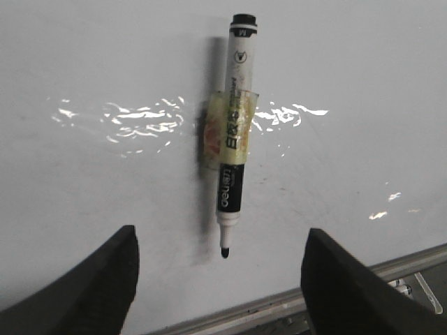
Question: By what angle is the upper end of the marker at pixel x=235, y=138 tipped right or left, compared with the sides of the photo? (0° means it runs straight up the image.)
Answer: 5 deg right

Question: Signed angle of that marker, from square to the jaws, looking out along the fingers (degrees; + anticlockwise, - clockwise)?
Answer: -2

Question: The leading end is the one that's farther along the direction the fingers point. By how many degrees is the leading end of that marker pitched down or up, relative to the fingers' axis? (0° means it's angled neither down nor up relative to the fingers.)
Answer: 75 deg up

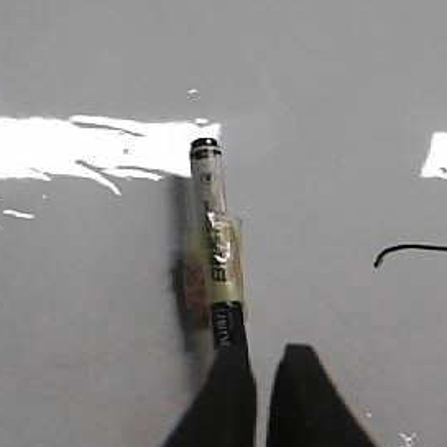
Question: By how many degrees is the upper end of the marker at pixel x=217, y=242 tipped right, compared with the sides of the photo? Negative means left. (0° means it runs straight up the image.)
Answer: -8

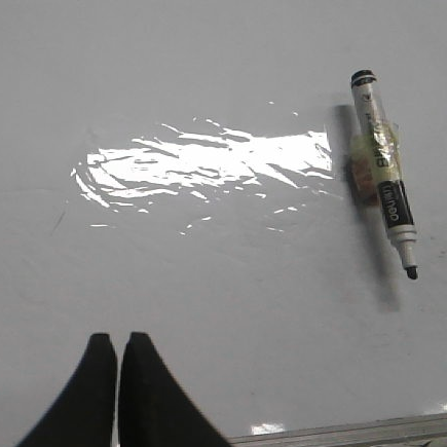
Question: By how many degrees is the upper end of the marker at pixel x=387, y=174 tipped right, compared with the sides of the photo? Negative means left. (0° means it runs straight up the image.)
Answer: -13

